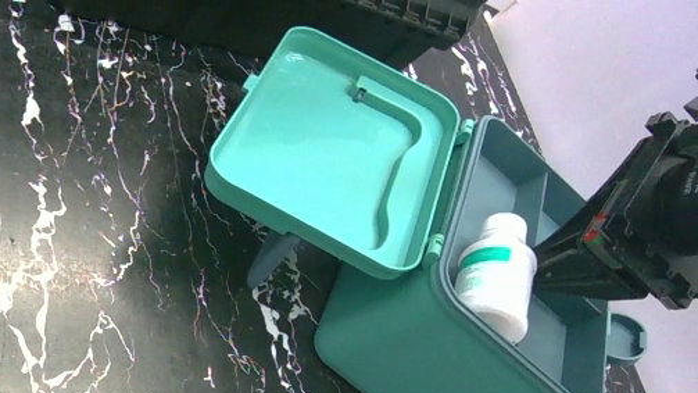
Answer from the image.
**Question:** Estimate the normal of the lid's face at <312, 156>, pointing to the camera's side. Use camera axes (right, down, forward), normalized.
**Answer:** (0.50, -0.63, -0.59)

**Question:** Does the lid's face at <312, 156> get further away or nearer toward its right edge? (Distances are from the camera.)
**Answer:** further away

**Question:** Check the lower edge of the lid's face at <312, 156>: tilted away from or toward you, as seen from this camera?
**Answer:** toward

